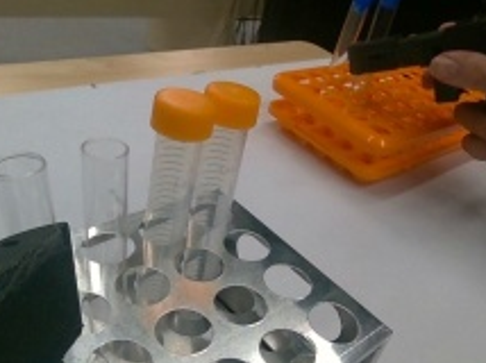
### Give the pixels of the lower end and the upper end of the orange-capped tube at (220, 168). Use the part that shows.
(201, 250) and (241, 84)

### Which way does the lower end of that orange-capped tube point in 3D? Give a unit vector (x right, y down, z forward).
(-0.24, 0.89, 0.40)

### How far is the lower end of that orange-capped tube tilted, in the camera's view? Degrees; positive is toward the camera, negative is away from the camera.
-23

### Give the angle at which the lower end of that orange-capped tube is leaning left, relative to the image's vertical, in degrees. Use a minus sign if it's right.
14

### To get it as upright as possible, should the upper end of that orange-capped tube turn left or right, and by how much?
Turn it 2 deg left.

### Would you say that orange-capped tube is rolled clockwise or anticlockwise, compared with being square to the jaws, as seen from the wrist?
Clockwise.

